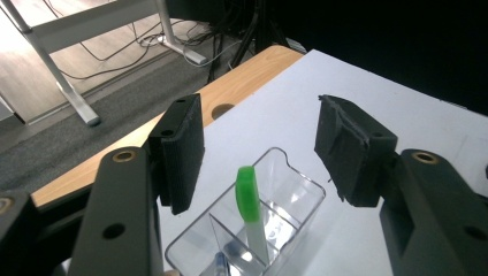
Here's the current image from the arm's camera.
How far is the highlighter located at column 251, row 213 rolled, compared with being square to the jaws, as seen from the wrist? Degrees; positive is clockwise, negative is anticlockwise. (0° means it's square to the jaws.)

-12

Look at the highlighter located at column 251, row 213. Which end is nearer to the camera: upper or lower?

Upper

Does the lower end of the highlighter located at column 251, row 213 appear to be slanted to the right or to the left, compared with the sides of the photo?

Right

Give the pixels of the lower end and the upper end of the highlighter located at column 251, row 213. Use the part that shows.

column 264, row 265 and column 240, row 167

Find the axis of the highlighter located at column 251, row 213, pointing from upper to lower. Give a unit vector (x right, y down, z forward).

x=0.20, y=0.88, z=0.43

